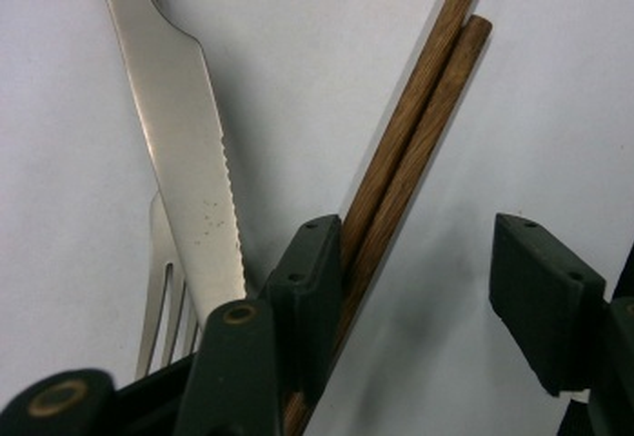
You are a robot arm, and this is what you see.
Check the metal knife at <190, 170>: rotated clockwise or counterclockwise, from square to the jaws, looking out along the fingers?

CCW

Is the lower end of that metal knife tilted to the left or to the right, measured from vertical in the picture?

right

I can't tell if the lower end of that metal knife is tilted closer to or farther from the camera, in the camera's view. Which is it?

closer

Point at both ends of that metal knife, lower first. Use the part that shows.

<226, 316> and <148, 0>

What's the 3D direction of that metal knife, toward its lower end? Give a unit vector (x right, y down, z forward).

[0.26, 0.95, -0.14]

